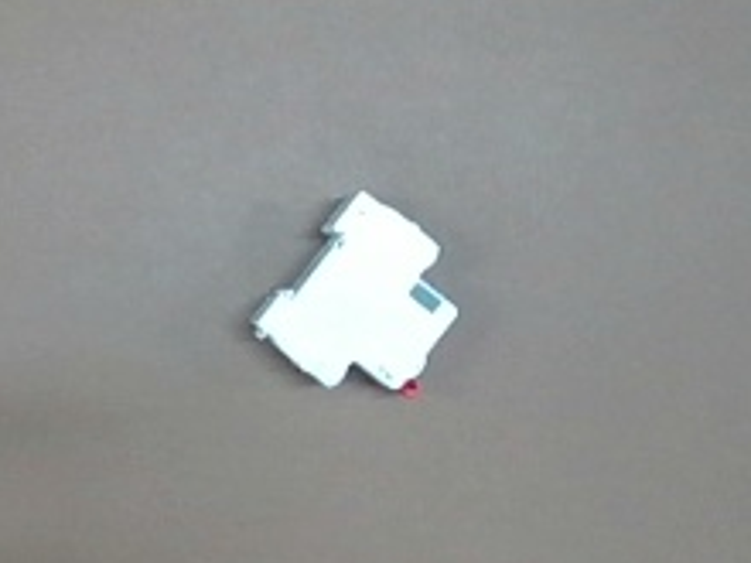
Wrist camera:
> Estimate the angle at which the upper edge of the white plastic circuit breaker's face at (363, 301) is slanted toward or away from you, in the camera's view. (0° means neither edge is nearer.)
Toward me by 2°.
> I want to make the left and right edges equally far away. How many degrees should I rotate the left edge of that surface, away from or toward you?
Turn it away from me by 10°.
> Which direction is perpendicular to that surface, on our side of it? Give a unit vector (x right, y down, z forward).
[0.18, 0.02, -0.98]
